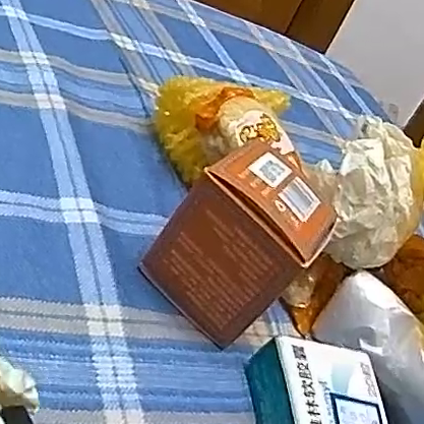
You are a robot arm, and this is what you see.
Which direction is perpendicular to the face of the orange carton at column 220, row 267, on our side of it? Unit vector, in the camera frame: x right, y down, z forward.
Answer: [-0.42, 0.33, -0.85]
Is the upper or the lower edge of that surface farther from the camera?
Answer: lower
